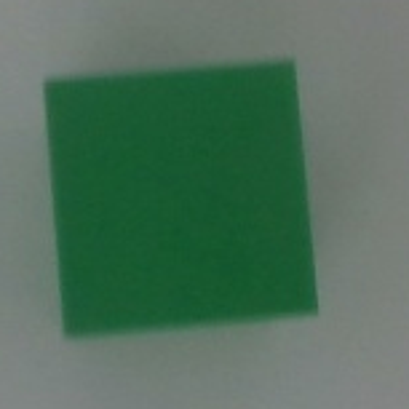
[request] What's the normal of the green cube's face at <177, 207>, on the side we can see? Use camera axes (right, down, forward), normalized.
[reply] [0.14, -0.11, -0.98]
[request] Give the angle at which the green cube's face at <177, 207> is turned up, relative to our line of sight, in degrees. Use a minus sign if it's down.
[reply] 7
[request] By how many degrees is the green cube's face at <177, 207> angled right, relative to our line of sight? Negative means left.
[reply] 7
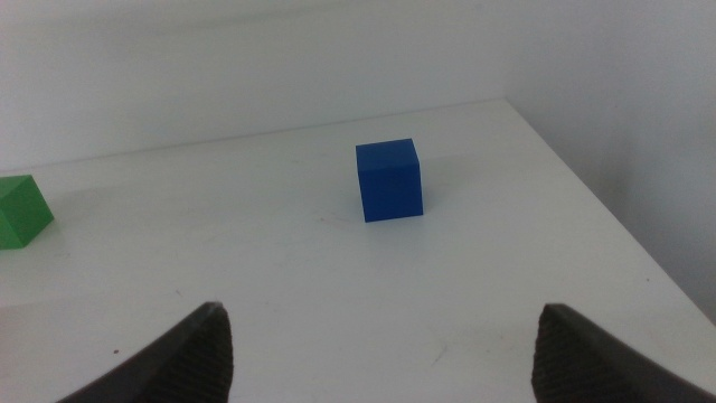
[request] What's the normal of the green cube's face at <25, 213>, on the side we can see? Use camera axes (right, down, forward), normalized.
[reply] [0.98, -0.13, -0.16]
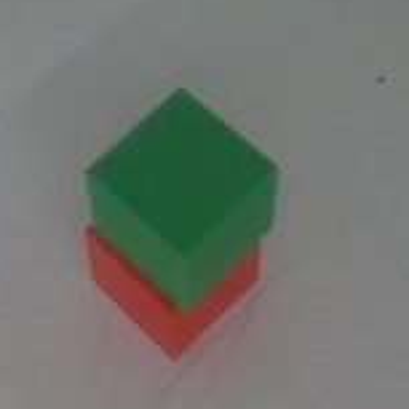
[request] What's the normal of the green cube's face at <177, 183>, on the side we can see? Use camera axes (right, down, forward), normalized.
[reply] [0.00, -0.37, -0.93]
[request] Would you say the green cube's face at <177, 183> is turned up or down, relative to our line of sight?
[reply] up
